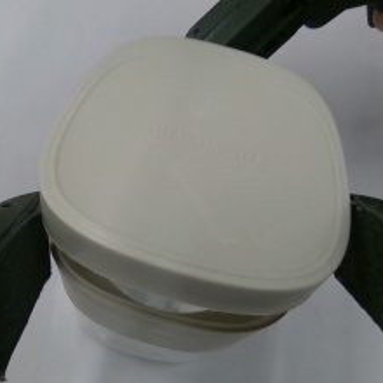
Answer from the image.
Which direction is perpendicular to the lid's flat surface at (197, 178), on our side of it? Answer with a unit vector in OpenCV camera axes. [0.20, -0.51, -0.84]
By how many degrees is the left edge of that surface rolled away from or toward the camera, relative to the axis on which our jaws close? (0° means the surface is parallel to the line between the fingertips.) 6° toward
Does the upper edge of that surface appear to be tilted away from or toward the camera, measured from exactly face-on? Away
